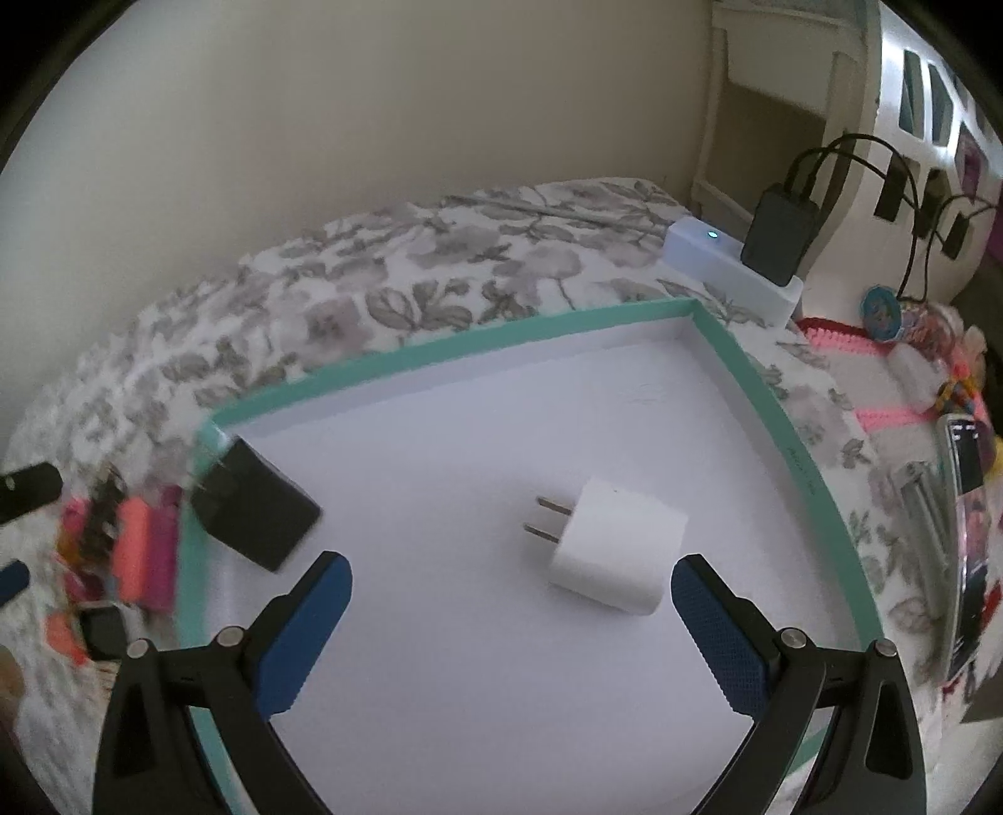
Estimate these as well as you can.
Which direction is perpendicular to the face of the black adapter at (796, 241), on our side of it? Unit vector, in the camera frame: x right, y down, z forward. [-0.66, 0.65, -0.36]
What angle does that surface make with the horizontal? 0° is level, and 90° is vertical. 87 degrees.
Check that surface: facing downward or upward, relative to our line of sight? Down.
